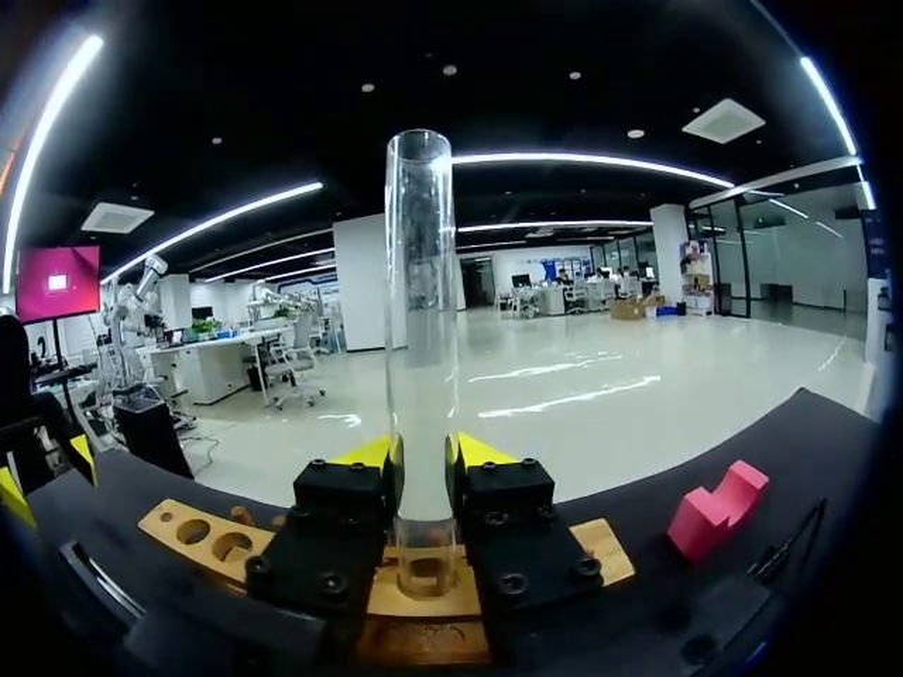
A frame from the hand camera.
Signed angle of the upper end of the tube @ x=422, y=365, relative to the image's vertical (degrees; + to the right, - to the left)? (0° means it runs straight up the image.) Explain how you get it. Ends: upper x=417, y=130; lower x=431, y=597
Result: -2
